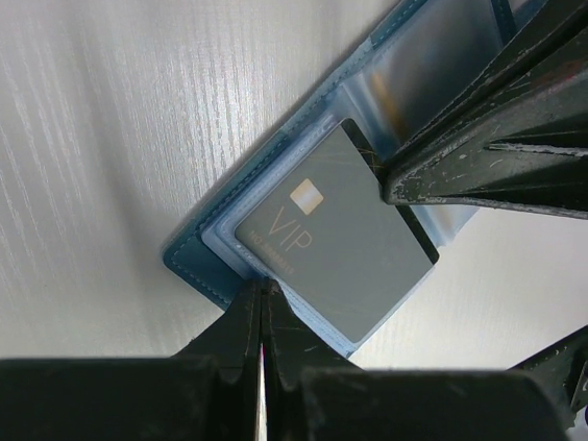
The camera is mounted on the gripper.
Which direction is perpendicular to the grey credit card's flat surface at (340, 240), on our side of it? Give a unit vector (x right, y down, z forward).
[0.44, 0.31, -0.84]
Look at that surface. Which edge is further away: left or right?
the right edge
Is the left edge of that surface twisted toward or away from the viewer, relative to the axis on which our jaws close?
toward the viewer
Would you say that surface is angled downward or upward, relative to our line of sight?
downward
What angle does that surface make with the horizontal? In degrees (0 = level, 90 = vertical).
5°
